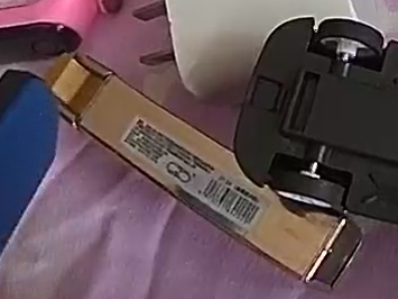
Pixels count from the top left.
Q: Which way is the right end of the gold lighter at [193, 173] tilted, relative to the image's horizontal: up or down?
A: down
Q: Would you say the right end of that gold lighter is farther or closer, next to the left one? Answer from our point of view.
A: closer
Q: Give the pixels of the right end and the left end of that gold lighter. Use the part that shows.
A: [342, 272] and [53, 62]
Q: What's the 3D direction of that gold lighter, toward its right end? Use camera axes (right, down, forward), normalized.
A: x=0.71, y=0.51, z=-0.49
